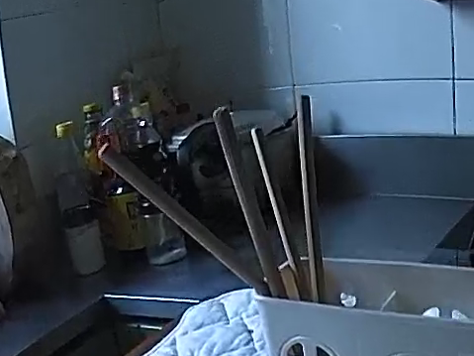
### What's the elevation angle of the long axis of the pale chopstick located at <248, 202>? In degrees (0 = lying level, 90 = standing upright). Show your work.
Ends: lower <279, 297>; upper <217, 108>
Axis, upper to lower (right, down, forward): [0.31, 0.92, 0.23]
Up: [-0.16, -0.97, -0.18]
Result: 80°.

